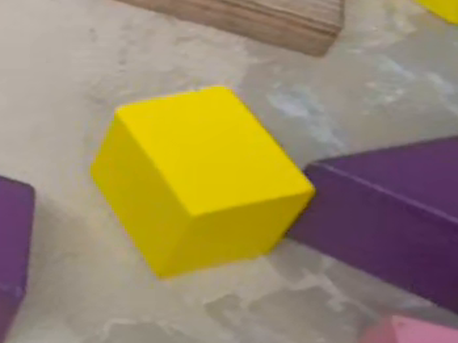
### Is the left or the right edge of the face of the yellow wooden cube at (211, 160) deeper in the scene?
The right edge.

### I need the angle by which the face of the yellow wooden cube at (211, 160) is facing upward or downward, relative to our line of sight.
Upward by 35 deg.

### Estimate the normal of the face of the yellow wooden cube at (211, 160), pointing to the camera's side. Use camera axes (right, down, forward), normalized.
x=0.33, y=-0.54, z=-0.77

